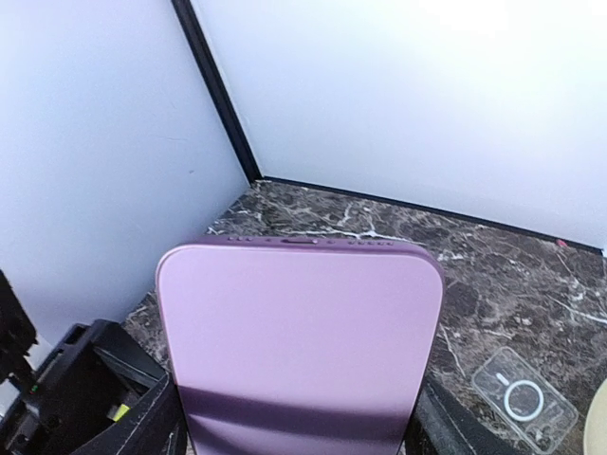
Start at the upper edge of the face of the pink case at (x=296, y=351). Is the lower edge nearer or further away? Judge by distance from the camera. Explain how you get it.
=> Normal (right, down, forward): x=-0.04, y=0.21, z=-0.98
Result: further away
